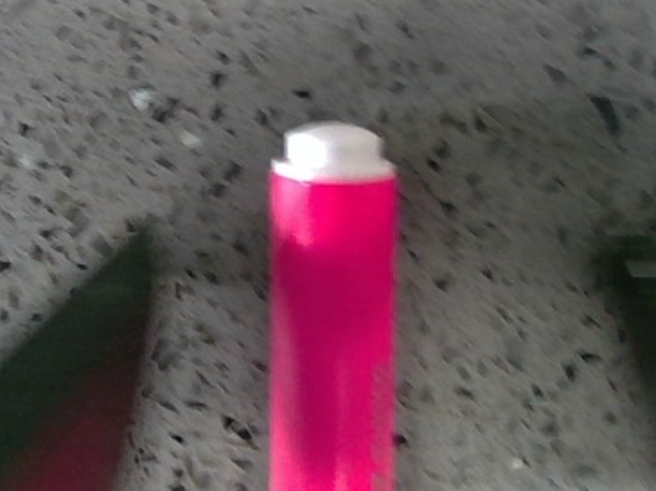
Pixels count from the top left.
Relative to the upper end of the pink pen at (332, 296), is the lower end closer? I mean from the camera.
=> no
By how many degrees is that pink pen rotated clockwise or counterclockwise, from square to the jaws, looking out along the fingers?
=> 3 degrees counterclockwise
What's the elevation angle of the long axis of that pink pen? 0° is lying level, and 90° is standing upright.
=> 1 degree
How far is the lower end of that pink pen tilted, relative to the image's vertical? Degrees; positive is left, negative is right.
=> -1
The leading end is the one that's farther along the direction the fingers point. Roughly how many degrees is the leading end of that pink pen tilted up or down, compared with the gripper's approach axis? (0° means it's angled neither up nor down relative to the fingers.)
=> 60 degrees up
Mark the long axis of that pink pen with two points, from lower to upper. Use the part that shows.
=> (336, 490) and (328, 123)
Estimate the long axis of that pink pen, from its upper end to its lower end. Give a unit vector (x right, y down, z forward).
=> (0.02, 0.98, 0.21)
